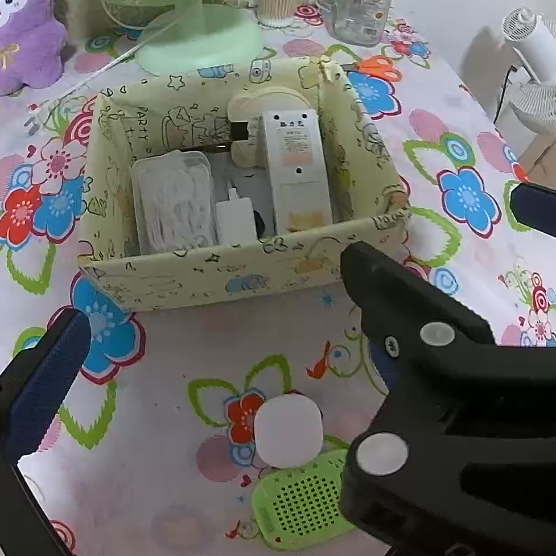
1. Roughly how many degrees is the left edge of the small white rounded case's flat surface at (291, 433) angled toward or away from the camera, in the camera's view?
9 deg toward
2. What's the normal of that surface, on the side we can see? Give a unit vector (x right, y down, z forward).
x=0.11, y=-0.32, z=-0.94
